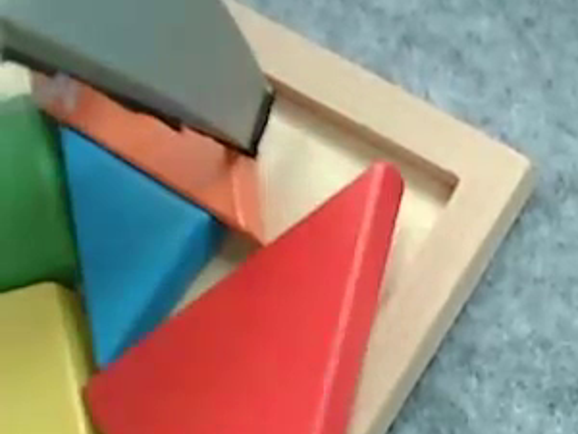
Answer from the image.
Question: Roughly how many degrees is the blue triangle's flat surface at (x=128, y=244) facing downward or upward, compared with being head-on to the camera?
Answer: up by 23°

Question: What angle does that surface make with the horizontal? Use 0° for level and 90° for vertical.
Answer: 0°

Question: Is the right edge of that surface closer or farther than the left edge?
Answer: closer

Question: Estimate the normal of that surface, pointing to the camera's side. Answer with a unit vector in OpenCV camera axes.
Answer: x=-0.36, y=-0.38, z=-0.85

